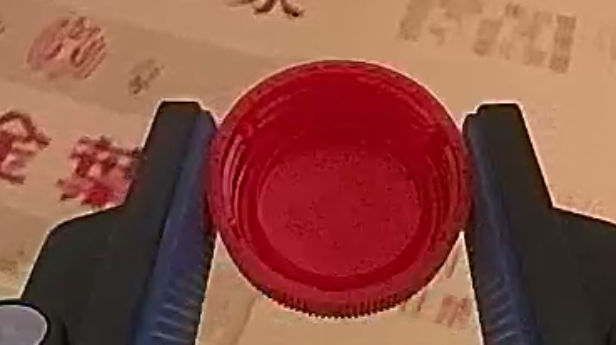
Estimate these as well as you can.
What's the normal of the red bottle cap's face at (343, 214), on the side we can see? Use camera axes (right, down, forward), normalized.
x=-0.19, y=-0.18, z=-0.97
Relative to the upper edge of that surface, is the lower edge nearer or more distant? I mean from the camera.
Nearer
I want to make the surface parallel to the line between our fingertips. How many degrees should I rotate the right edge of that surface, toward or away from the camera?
Turn it away from the camera by 9°
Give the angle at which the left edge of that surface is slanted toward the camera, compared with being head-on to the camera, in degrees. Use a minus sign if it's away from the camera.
-9
